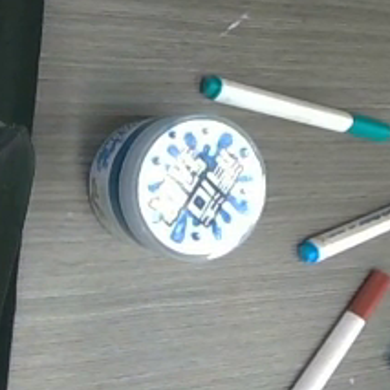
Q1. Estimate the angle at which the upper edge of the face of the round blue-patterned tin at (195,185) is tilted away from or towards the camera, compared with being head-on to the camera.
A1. Towards the camera by 3 degrees

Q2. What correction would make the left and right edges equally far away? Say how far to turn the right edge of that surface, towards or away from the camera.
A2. Turn it towards the camera by 23 degrees

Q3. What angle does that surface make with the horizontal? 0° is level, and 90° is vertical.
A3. 1 degree

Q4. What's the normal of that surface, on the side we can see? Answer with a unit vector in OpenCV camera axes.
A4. [0.39, 0.05, -0.92]

